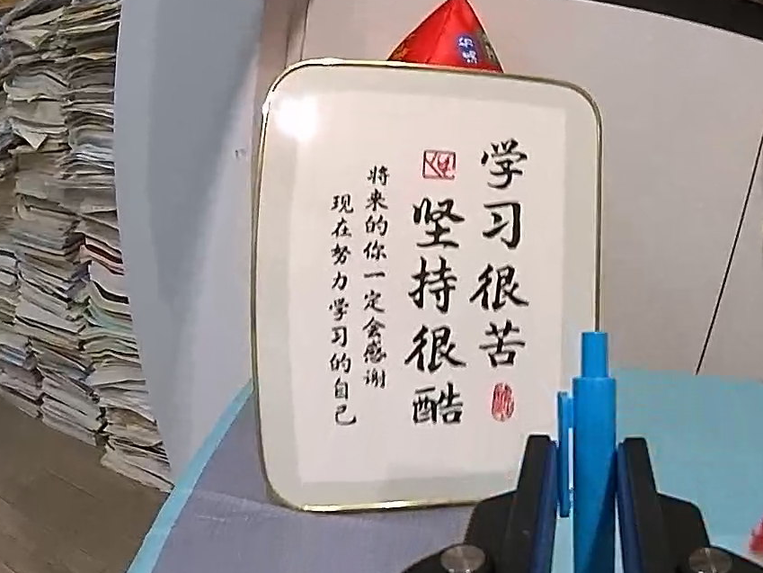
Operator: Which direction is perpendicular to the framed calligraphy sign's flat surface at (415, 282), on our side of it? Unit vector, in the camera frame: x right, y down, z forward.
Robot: x=0.03, y=-0.01, z=-1.00
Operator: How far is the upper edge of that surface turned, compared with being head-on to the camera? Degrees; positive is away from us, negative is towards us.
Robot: 1
